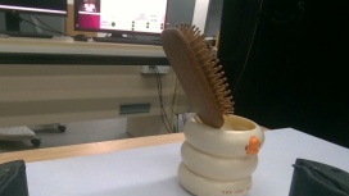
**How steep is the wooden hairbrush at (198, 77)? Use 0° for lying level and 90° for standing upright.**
58°

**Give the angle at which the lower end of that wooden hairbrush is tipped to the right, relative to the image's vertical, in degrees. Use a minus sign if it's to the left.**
23

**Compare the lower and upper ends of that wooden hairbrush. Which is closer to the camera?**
upper

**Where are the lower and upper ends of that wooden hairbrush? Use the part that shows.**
(219, 127) and (175, 23)

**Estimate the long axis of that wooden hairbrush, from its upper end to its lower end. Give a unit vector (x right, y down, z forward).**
(0.42, 0.86, 0.28)

